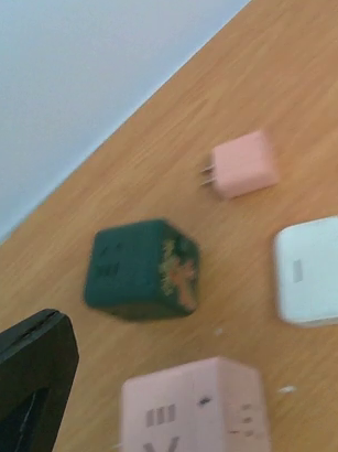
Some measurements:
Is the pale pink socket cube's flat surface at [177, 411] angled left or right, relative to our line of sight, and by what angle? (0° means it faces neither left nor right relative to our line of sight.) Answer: Left by 32°
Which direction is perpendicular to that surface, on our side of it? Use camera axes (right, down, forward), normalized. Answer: (-0.54, -0.41, -0.73)
